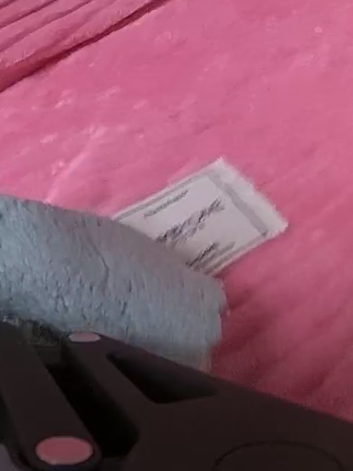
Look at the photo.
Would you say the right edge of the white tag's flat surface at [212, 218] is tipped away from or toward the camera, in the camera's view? toward
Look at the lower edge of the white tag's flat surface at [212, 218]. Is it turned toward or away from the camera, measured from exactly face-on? toward
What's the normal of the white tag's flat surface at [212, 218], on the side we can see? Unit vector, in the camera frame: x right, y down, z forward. x=-0.27, y=-0.68, z=-0.69
